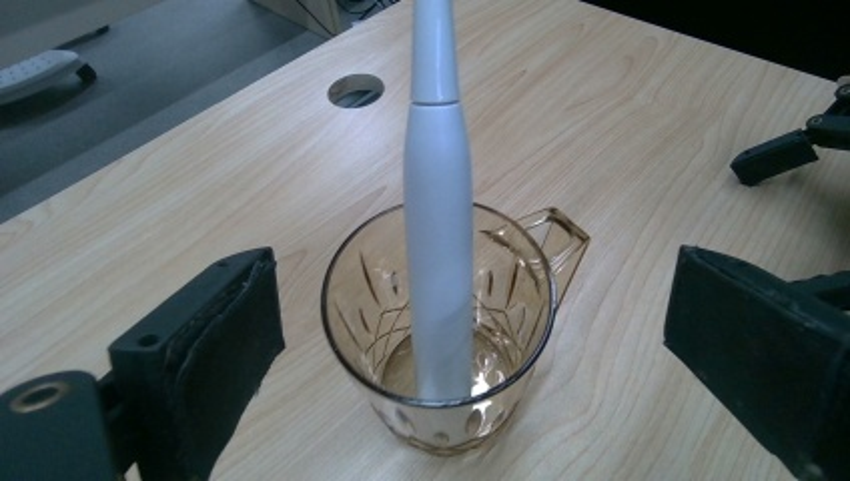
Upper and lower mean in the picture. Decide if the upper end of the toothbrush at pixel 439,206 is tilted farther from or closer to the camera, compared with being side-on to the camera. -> closer
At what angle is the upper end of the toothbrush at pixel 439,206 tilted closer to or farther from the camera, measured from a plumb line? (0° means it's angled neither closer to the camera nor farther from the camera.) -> farther by 35°
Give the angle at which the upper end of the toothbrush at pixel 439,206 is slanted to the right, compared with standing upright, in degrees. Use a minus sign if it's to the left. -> 2
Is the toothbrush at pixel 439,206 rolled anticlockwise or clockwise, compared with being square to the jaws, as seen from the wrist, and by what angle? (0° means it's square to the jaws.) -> anticlockwise by 2°
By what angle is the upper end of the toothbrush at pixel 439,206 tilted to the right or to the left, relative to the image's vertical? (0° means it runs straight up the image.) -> left by 2°
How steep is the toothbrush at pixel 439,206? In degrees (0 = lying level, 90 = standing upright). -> 55°
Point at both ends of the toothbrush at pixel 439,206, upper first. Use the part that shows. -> 433,0 and 444,399
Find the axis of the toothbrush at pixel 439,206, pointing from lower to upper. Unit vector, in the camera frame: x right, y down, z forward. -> [-0.04, -0.94, -0.33]
